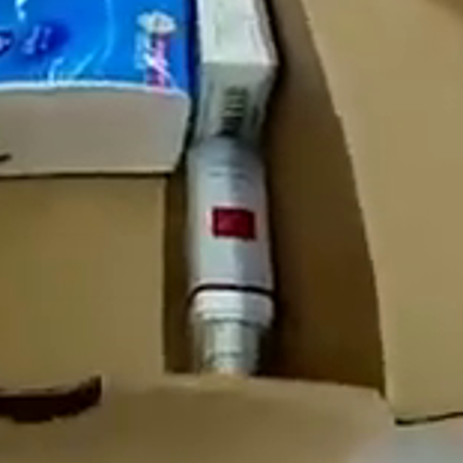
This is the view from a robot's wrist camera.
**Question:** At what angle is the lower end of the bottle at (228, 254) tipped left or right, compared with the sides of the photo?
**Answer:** Right by 2°

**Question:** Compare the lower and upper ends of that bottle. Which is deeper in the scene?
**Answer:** Upper

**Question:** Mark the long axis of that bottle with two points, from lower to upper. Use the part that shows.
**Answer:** (232, 371) and (222, 138)

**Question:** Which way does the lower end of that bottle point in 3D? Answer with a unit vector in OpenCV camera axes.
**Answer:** x=0.02, y=0.80, z=-0.61

